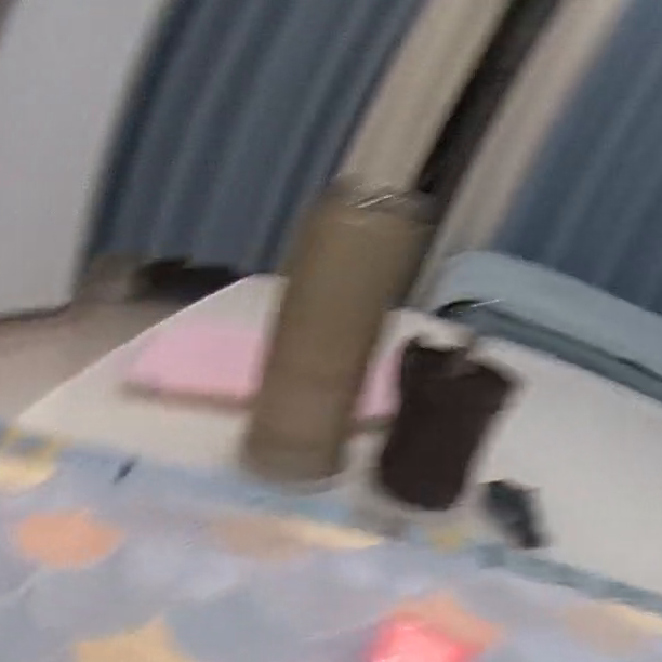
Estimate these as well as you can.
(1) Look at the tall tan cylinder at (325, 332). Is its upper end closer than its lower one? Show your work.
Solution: Ends: upper (380, 187); lower (282, 481)
Axis, lower to upper (right, down, forward): (0.27, -0.93, -0.24)
Result: yes
